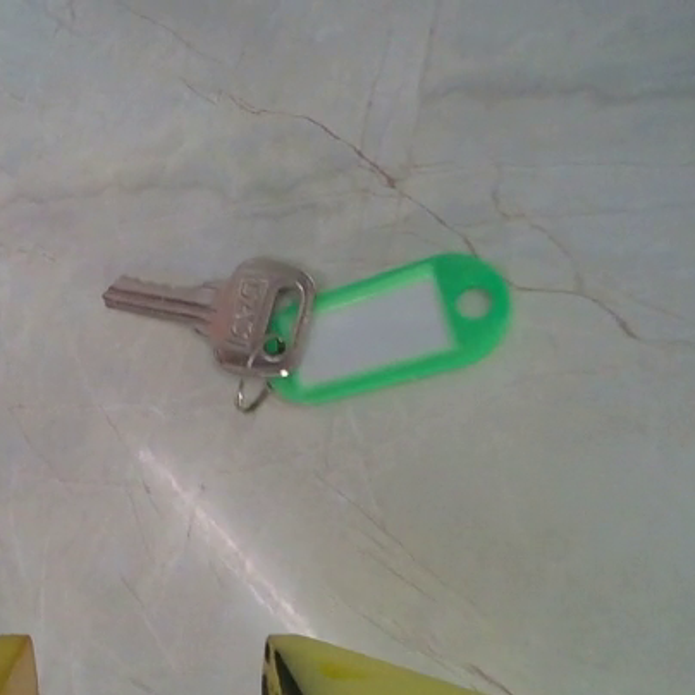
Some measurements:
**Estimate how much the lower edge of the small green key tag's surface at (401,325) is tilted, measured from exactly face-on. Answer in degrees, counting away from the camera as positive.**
-8

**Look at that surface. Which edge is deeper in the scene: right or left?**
the left edge

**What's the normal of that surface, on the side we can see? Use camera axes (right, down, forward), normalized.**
[-0.23, -0.12, -0.97]

